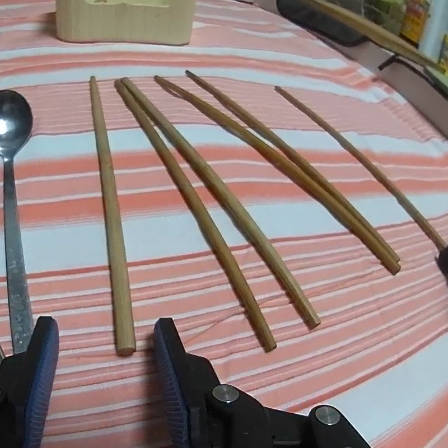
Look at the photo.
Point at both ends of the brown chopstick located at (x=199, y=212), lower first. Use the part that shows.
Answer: (x=271, y=350) and (x=116, y=80)
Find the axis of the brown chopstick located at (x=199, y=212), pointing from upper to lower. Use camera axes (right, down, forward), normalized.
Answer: [0.44, 0.72, -0.54]
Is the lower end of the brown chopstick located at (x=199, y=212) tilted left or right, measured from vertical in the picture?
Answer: Right.
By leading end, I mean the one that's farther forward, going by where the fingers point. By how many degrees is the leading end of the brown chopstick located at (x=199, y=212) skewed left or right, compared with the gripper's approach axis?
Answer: Left by 16 degrees.
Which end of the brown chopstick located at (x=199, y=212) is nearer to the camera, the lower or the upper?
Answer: The lower end.
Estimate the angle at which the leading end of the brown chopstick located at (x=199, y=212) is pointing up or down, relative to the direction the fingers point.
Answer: Up by 34 degrees.
